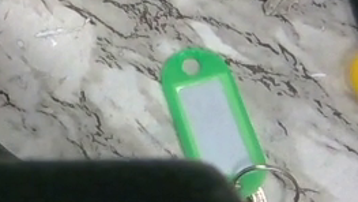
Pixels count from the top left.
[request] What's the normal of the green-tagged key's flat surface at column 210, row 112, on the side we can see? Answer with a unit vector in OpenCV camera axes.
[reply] x=0.15, y=-0.06, z=-0.99
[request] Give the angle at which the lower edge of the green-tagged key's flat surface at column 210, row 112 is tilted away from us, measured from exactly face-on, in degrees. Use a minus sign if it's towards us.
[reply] -2
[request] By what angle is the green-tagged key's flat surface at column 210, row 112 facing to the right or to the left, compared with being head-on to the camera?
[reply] to the right by 11°
